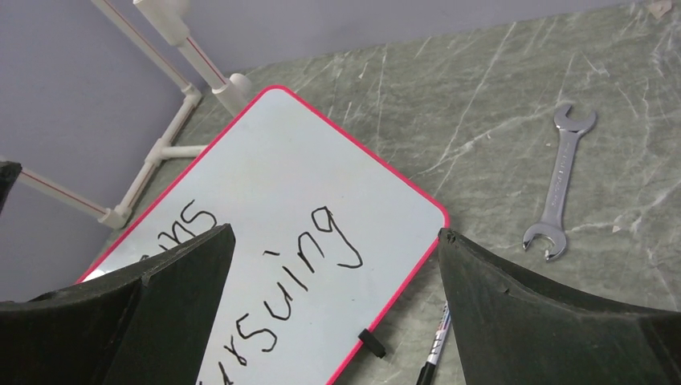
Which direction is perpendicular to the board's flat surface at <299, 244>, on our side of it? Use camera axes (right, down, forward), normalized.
x=-0.01, y=-0.23, z=-0.97
